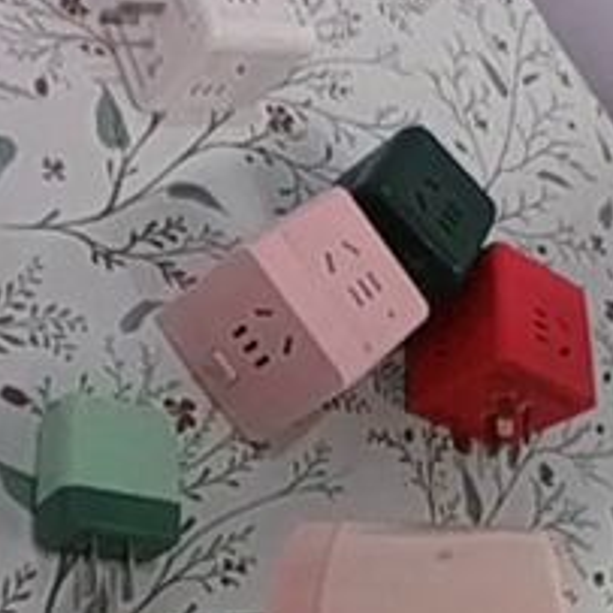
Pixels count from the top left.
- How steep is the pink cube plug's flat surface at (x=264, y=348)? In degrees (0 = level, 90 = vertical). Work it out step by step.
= Normal (right, down, forward): (-0.52, 0.41, -0.75)
Up: (0.60, -0.42, -0.68)
Result: 88°.
